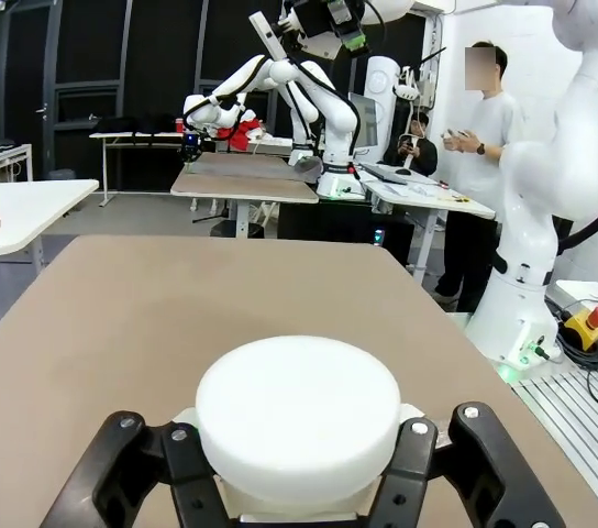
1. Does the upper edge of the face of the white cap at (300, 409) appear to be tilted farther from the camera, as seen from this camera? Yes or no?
Yes.
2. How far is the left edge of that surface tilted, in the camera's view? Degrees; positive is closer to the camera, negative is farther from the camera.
0
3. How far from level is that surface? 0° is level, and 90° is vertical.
9°.
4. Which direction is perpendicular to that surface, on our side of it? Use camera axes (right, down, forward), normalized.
x=-0.01, y=-0.88, z=-0.48
